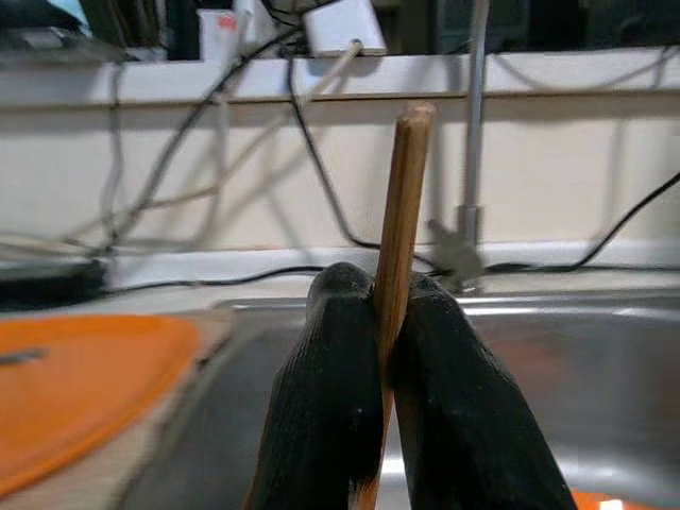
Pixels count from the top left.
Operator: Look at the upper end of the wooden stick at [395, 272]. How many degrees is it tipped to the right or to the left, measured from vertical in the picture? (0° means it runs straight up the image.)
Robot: 6° to the right.
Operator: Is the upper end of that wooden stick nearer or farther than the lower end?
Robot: Nearer.
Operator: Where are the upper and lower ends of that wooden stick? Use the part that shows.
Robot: [411, 101] and [378, 447]
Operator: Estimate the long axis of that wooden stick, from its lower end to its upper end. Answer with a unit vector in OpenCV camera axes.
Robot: (0.06, -0.96, -0.26)
